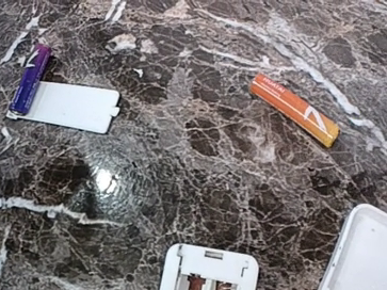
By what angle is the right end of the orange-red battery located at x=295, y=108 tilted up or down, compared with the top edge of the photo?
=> down by 35 degrees
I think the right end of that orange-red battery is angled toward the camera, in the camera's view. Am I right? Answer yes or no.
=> yes
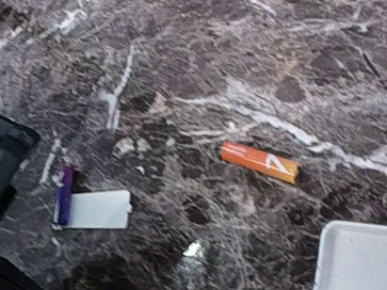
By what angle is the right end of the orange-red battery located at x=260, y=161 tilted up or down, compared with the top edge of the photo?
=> down by 18 degrees
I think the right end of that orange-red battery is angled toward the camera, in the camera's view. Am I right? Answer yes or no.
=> yes
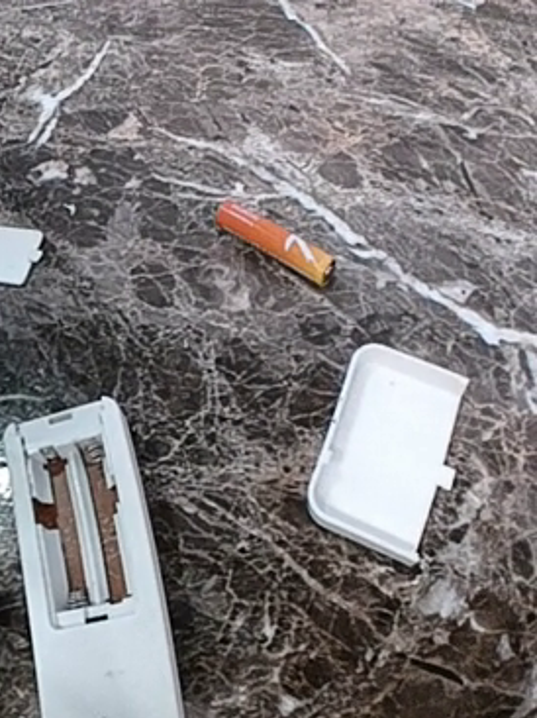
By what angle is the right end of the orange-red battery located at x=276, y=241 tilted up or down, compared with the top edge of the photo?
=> down by 31 degrees
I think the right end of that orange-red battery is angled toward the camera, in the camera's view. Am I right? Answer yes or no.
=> yes
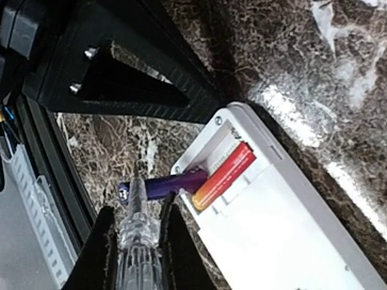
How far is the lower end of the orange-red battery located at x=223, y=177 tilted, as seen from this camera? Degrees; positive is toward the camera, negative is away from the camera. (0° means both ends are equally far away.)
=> -35
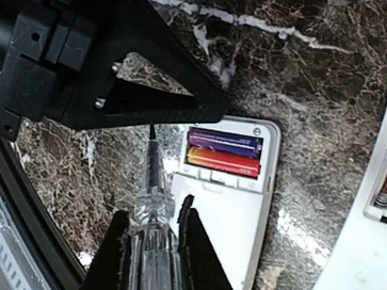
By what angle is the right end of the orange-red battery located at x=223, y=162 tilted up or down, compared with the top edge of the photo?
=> down by 12 degrees
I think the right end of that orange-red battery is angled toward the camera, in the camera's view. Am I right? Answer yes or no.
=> yes
